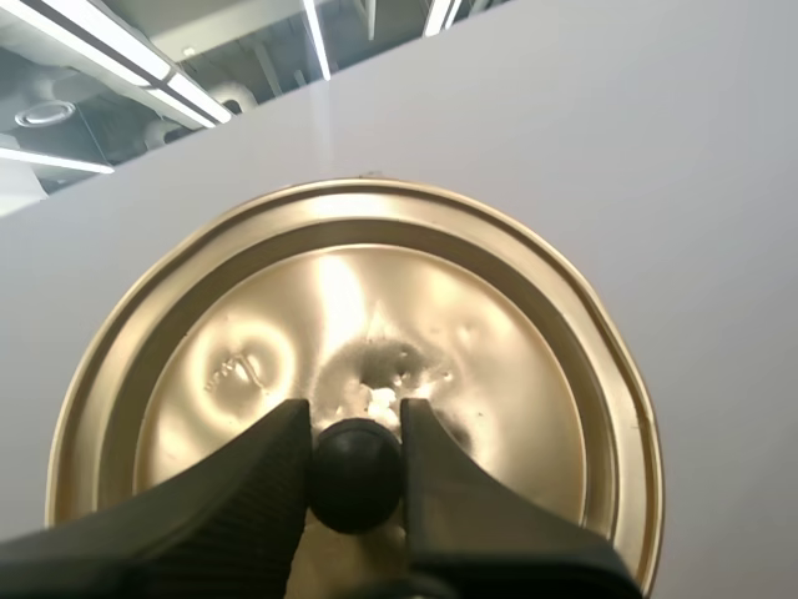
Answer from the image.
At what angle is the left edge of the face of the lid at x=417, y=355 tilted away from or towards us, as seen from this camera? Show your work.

Normal (right, down, forward): x=0.02, y=-0.19, z=-0.98
Result: 3 degrees towards us

